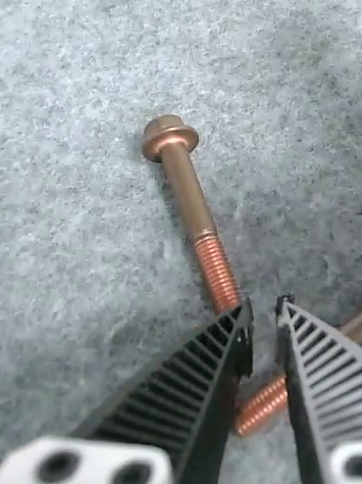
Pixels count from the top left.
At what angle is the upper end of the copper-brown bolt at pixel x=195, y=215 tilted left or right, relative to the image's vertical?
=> left by 20 deg
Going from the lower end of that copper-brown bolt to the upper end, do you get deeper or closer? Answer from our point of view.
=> deeper
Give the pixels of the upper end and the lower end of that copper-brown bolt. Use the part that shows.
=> x=159, y=116 and x=230, y=309
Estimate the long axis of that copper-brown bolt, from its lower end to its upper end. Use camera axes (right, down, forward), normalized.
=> x=-0.30, y=-0.88, z=0.36
